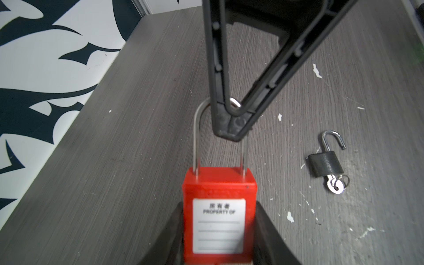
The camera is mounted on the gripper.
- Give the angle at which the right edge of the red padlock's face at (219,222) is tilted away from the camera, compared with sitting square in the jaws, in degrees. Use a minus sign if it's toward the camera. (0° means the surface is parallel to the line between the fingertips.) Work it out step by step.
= Normal (right, down, forward): x=-0.02, y=0.04, z=-1.00
Line between the fingertips: x=1.00, y=0.00, z=-0.02
Result: 0
